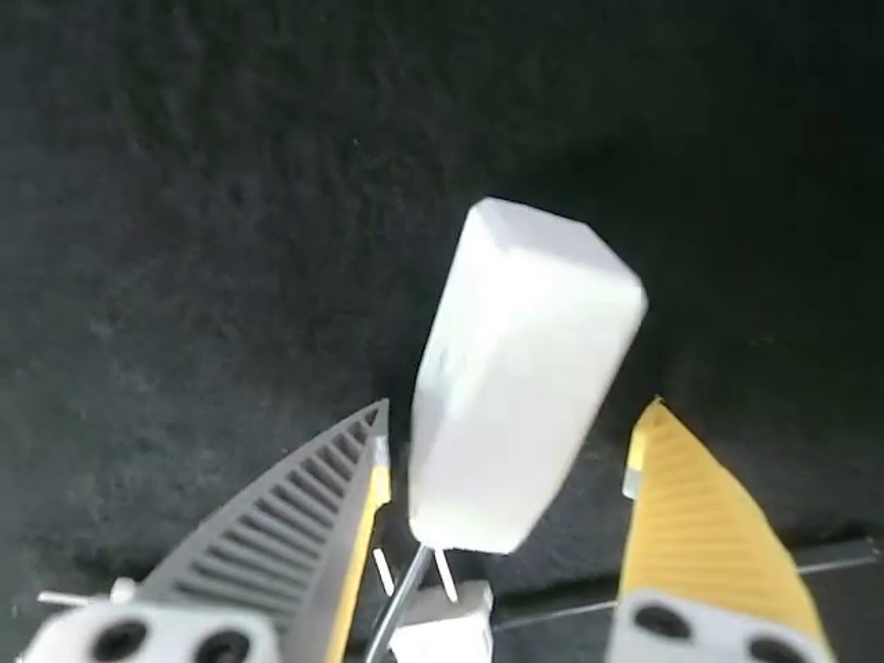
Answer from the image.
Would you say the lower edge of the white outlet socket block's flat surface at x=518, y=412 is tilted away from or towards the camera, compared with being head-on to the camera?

away from the camera

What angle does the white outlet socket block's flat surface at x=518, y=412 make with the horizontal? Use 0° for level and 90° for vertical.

7°

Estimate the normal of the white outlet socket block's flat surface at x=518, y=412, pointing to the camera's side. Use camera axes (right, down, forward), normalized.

(-0.02, 0.47, -0.88)

